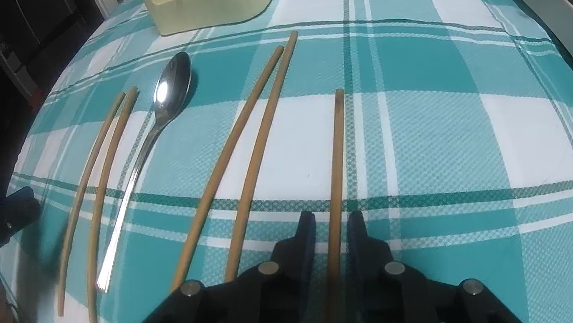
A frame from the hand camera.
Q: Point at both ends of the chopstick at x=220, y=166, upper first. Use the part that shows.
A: x=282, y=46 and x=175, y=292
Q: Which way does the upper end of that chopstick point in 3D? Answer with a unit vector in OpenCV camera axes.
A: (0.30, -0.86, 0.41)
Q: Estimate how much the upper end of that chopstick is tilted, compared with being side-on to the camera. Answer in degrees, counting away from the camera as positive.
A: 23
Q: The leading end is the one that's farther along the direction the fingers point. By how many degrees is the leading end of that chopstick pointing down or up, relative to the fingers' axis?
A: 45° up
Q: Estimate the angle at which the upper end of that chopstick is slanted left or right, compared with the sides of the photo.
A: 23° right
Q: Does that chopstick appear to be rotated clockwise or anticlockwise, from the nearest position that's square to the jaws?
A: clockwise
